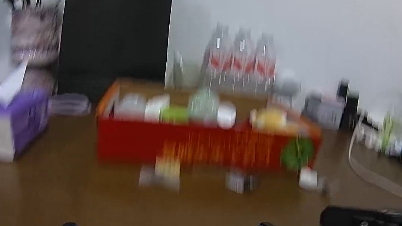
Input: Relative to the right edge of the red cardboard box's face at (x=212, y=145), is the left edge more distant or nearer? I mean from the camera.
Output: nearer
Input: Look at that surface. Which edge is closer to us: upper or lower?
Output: the upper edge
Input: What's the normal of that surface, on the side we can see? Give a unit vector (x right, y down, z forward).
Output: x=0.16, y=0.32, z=-0.93
